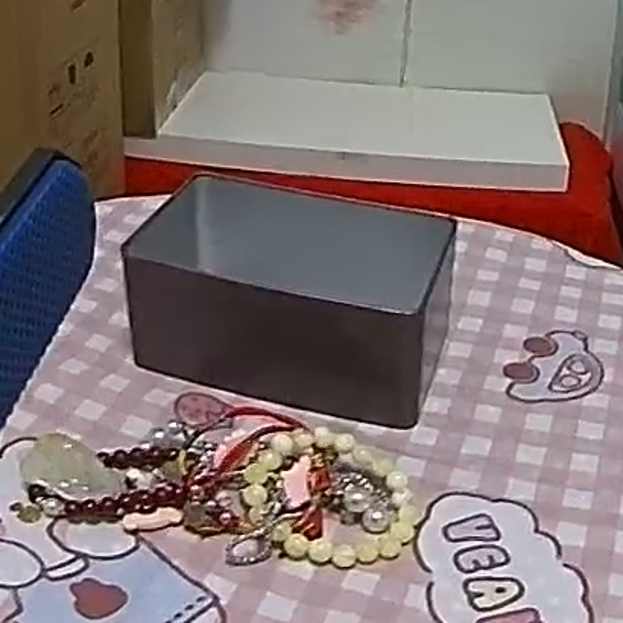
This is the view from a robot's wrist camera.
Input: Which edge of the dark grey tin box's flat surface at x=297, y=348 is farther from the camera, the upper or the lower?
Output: lower
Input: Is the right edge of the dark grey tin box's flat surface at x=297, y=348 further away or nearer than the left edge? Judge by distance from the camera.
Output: nearer
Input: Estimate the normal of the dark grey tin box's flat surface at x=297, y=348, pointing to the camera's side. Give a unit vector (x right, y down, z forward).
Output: [-0.29, 0.53, -0.79]
